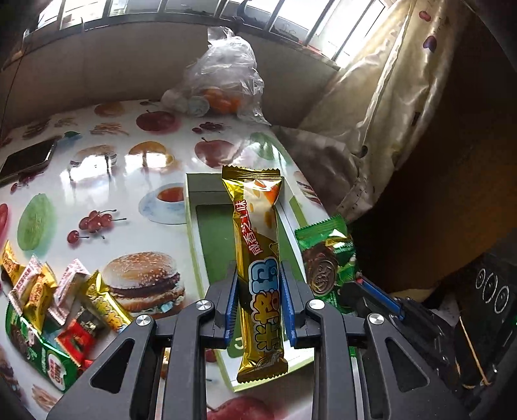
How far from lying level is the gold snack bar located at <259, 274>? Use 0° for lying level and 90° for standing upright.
23 degrees.

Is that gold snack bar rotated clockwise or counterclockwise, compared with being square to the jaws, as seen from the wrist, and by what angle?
Counterclockwise by 4 degrees.

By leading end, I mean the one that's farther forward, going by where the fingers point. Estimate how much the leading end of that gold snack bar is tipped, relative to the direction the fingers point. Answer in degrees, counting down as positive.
-65

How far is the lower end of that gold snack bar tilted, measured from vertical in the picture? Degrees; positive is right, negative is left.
4

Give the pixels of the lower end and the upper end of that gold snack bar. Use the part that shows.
<266, 382> and <252, 164>

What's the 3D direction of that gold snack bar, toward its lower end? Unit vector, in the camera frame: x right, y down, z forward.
(0.06, 0.98, -0.19)

